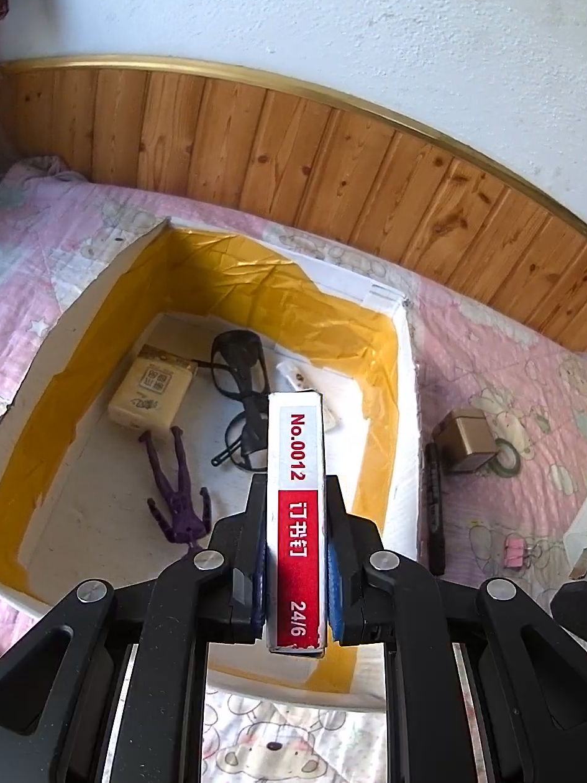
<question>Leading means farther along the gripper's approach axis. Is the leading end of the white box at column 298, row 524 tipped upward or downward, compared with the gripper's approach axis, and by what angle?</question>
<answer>43 degrees upward</answer>
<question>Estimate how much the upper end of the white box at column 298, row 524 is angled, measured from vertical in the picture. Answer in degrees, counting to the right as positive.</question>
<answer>0</answer>
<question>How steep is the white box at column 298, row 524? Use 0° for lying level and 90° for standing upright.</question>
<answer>7 degrees</answer>
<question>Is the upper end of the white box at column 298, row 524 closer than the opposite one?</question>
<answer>no</answer>
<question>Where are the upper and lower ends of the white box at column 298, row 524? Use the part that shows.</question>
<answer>column 298, row 391 and column 297, row 655</answer>
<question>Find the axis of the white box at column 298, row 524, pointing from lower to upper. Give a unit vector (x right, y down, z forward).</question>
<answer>[0.01, -0.87, 0.50]</answer>
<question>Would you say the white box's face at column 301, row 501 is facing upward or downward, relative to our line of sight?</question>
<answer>upward</answer>
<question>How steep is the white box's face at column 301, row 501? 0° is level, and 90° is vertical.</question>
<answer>19 degrees</answer>
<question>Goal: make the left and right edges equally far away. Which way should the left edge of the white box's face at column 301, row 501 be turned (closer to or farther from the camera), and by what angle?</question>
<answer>turn it 1 degree closer to the camera</answer>
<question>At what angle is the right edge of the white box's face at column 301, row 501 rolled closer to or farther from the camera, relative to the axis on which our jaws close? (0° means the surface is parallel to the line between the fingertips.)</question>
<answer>3 degrees closer to the camera</answer>
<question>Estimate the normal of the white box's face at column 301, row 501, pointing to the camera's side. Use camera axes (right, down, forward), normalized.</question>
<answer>[-0.04, -0.50, -0.86]</answer>
